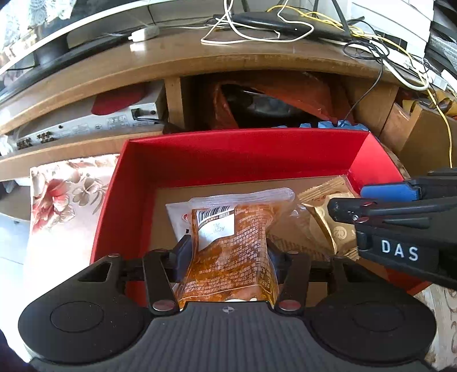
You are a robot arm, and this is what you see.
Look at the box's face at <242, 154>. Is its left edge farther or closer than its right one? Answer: Closer.
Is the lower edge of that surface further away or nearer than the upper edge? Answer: Further away.
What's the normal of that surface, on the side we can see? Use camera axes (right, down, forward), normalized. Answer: [0.11, 0.69, -0.72]
